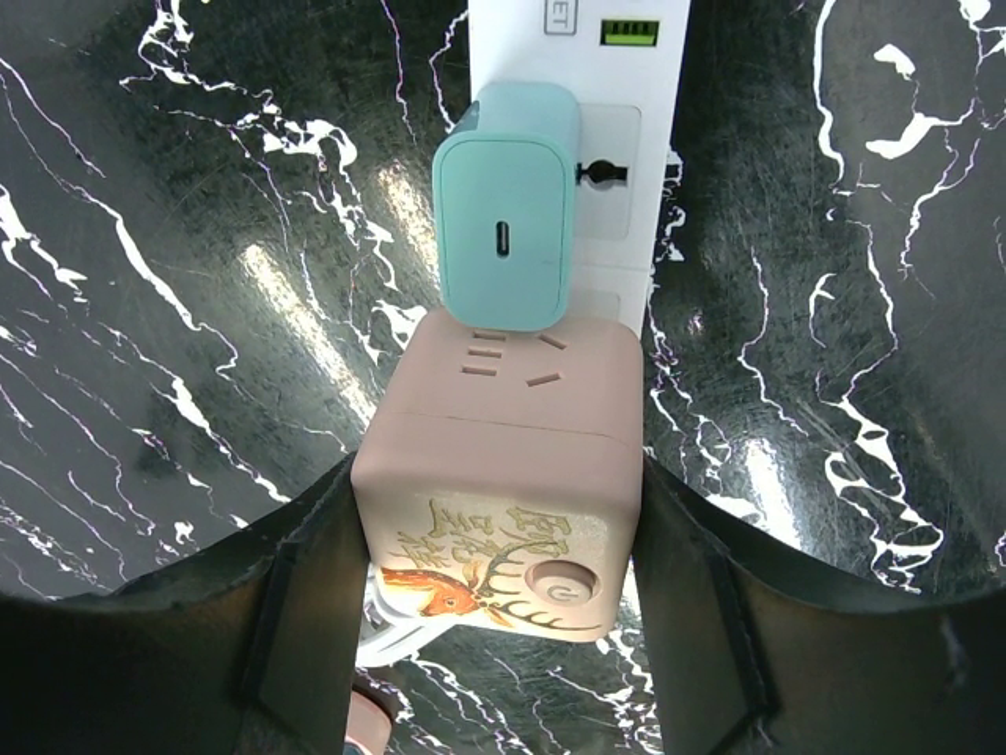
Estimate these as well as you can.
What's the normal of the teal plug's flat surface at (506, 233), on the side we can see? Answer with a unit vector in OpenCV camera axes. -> x=-0.15, y=0.59, z=-0.79
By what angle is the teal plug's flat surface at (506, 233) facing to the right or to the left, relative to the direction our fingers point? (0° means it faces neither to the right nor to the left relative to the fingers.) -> 9° left
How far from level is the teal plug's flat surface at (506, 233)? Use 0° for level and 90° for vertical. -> 1°
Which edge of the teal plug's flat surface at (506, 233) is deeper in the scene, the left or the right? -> Left
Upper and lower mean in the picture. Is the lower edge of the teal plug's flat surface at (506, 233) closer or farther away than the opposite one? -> Farther away
